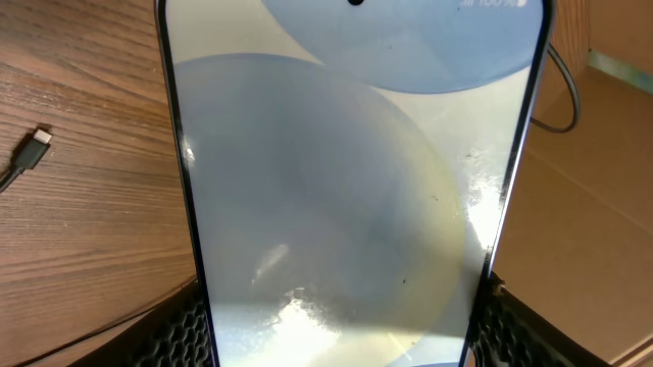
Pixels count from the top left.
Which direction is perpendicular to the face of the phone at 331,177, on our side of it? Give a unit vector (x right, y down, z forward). x=-0.02, y=0.37, z=-0.93
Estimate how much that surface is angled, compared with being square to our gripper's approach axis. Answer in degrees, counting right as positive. -1
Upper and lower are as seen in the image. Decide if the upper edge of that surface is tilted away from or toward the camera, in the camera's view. Toward the camera.
